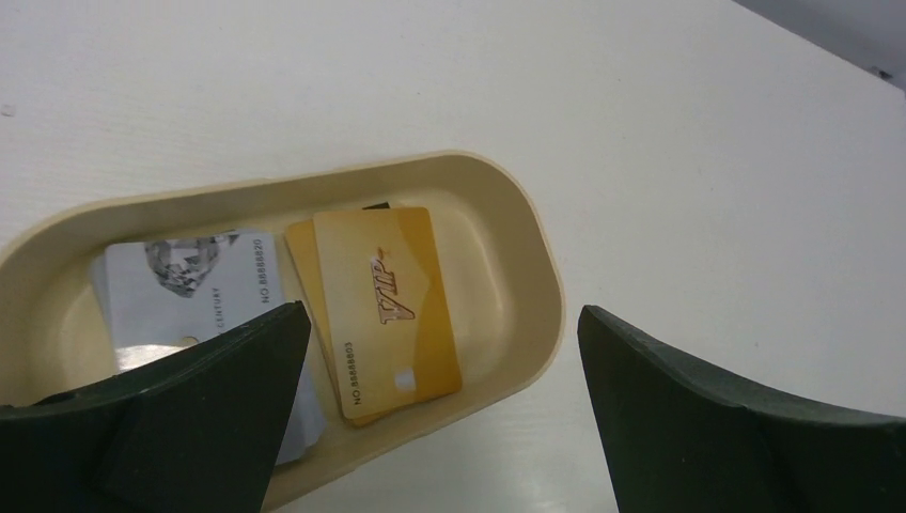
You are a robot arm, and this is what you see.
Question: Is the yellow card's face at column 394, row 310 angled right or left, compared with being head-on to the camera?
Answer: Right

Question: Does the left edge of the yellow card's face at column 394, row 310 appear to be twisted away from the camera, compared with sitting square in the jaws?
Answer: Nope

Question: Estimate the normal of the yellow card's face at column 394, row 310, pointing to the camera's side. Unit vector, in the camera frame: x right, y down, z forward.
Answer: x=0.45, y=-0.22, z=-0.87

